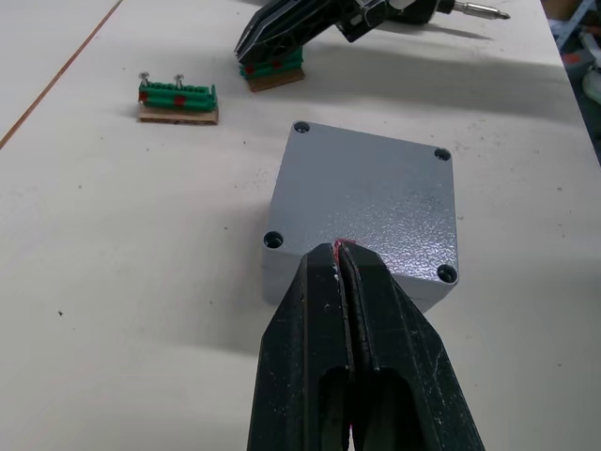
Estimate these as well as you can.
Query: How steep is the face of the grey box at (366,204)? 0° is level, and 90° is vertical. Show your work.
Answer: Normal (right, down, forward): (0.08, -0.52, -0.85)
Up: (0.09, -0.53, -0.84)
Result: 1 degree
